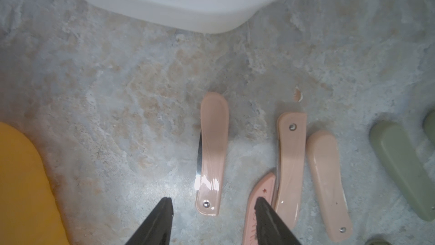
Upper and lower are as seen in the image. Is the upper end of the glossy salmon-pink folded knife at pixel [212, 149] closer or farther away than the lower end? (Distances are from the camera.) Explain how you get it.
Ends: upper [217, 92]; lower [205, 215]
Axis, lower to upper (right, down, forward): x=0.10, y=-0.98, z=-0.19
Result: closer
